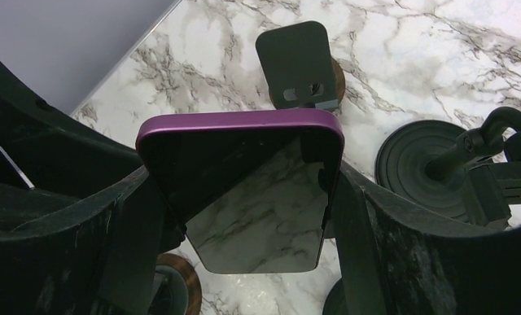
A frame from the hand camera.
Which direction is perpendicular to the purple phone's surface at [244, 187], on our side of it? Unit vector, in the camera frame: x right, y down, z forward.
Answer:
(0.01, 0.80, -0.61)
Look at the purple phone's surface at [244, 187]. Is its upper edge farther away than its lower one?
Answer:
no
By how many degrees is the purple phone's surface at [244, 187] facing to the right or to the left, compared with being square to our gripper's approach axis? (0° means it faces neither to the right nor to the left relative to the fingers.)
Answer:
0°
